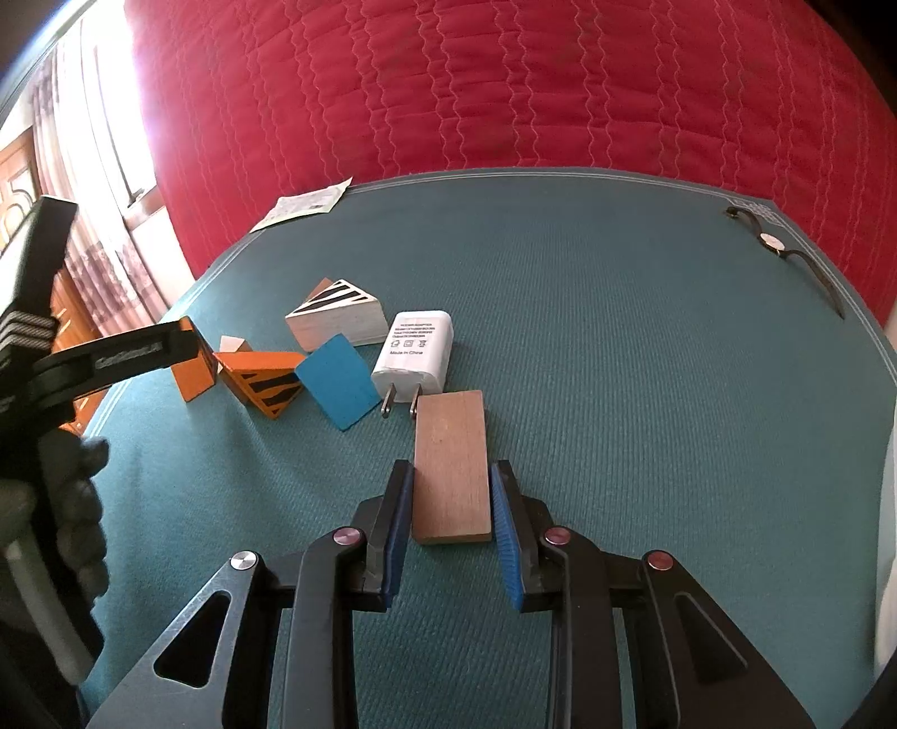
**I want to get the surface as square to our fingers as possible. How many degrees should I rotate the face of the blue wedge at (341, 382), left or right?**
turn it left by 21 degrees

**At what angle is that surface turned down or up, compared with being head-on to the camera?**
up by 6 degrees

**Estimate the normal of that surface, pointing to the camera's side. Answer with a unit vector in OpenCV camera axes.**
[0.33, -0.16, -0.93]

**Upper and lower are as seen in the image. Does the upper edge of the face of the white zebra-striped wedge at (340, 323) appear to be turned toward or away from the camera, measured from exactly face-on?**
toward

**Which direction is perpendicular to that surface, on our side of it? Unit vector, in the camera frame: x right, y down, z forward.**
[-0.01, 0.69, -0.72]

